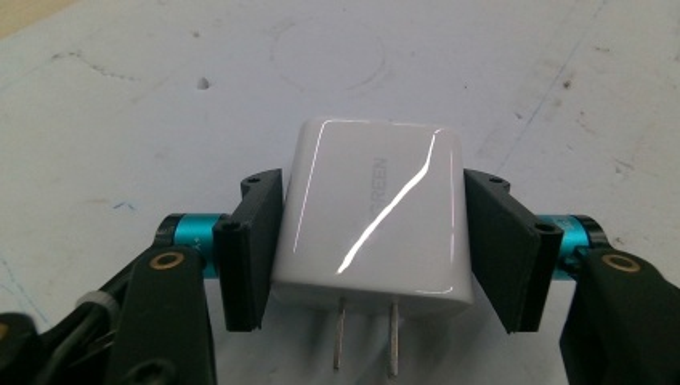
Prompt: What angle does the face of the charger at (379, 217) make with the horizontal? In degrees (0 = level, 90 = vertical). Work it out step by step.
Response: Normal (right, down, forward): [-0.01, -0.43, -0.90]
Up: [0.01, -0.49, -0.87]
Result: 4°

